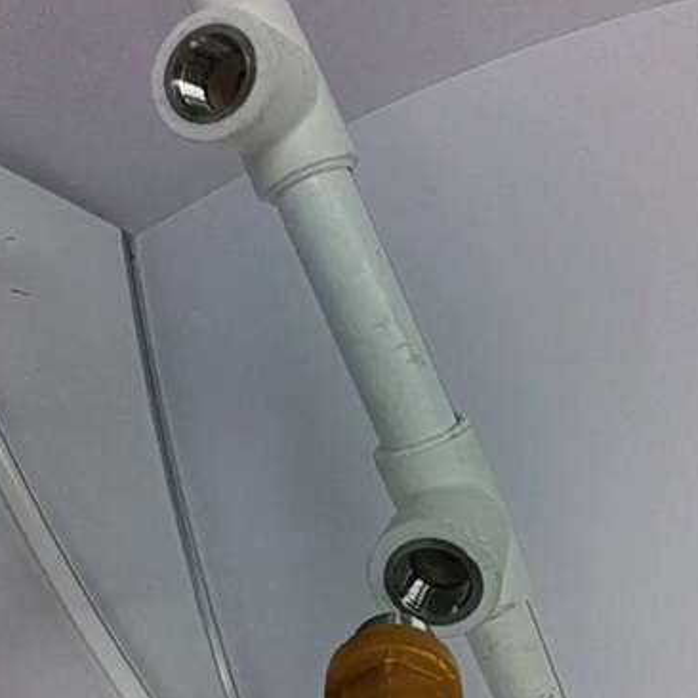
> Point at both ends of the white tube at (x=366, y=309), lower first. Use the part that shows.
(x=419, y=443) and (x=313, y=175)
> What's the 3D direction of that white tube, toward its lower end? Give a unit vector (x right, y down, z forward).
[0.37, 0.93, 0.06]
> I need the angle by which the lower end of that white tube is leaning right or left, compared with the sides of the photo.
right by 21°
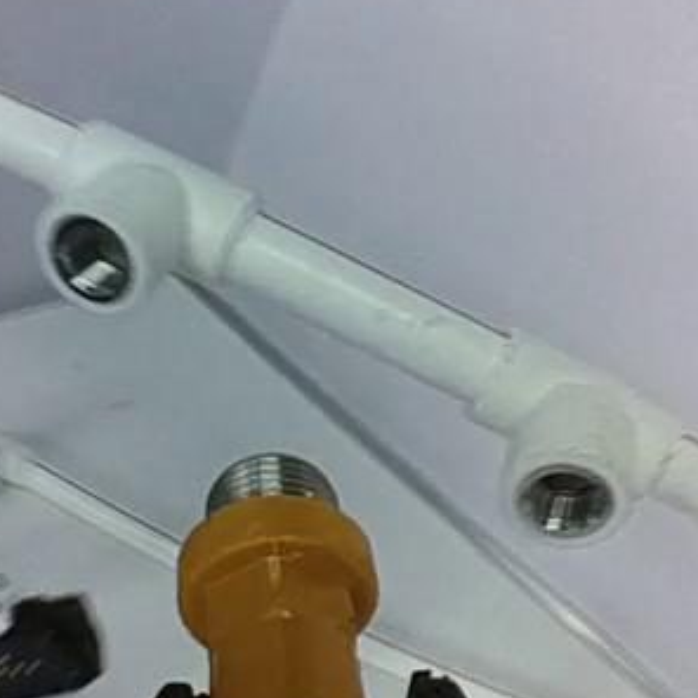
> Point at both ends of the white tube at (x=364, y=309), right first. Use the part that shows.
(x=491, y=375) and (x=236, y=242)
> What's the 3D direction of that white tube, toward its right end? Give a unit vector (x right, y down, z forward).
[0.89, 0.46, 0.00]
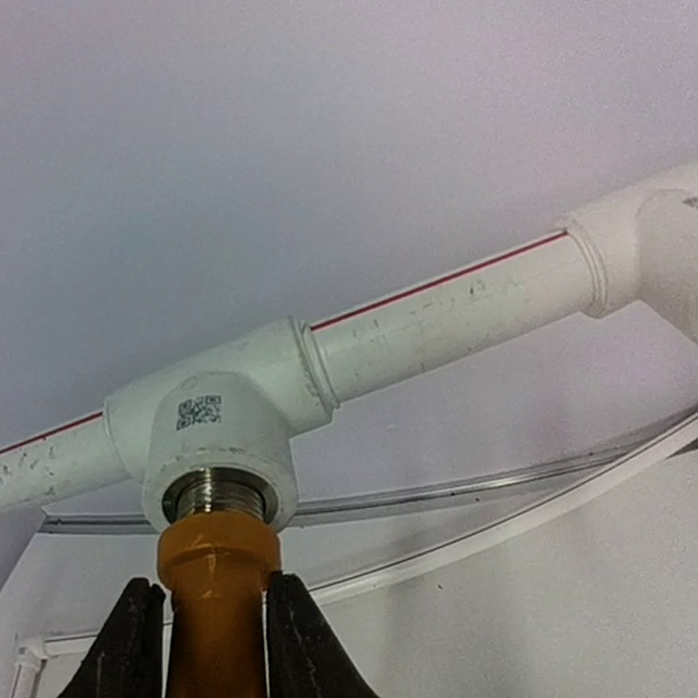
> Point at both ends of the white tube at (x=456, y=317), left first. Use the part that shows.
(x=324, y=366) and (x=588, y=266)
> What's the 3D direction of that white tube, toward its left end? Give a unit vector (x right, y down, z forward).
[-0.94, 0.33, -0.05]
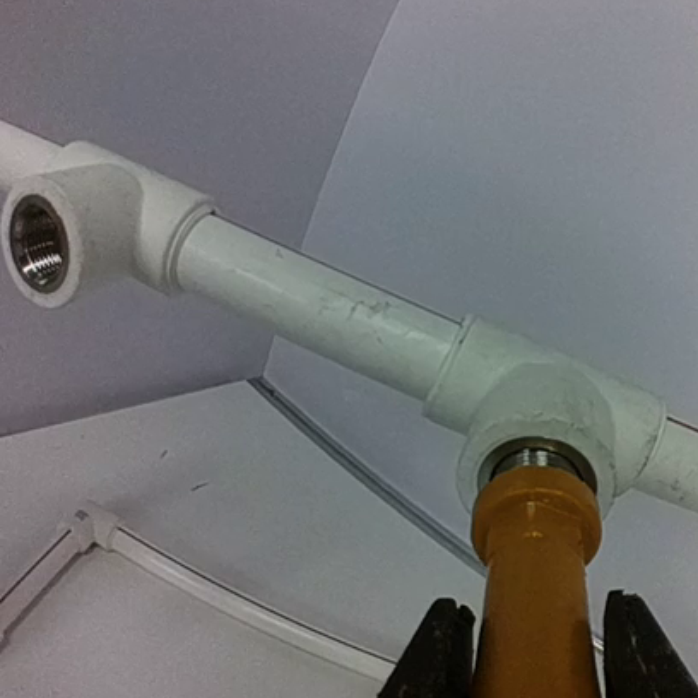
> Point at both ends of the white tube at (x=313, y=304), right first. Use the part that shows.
(x=442, y=365) and (x=184, y=240)
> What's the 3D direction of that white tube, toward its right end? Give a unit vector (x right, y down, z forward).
[0.89, 0.42, -0.18]
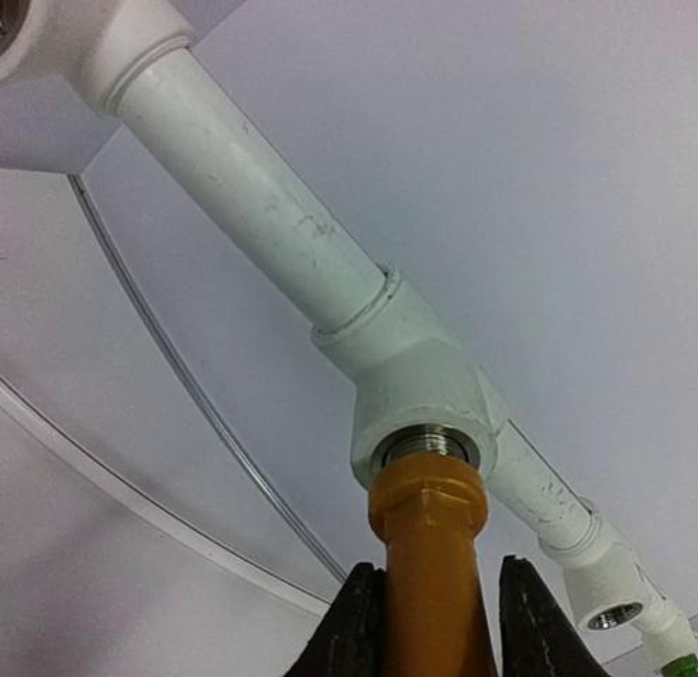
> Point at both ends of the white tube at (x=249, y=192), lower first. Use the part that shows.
(x=359, y=312) and (x=142, y=70)
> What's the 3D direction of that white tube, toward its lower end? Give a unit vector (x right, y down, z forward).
[0.65, 0.66, 0.37]
